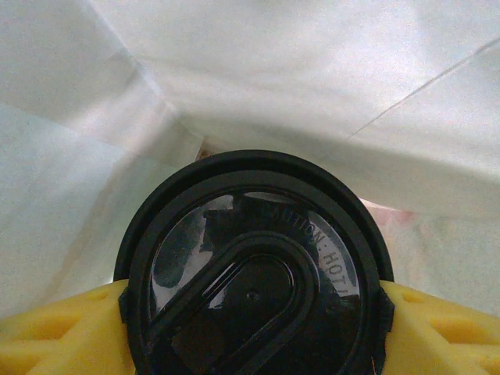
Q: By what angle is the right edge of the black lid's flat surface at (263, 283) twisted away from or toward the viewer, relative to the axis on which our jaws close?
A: away by 2 deg
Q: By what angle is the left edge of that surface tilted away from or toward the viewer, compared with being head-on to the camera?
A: toward by 3 deg
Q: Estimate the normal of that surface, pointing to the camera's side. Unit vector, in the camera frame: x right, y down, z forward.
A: [0.01, -0.17, -0.99]
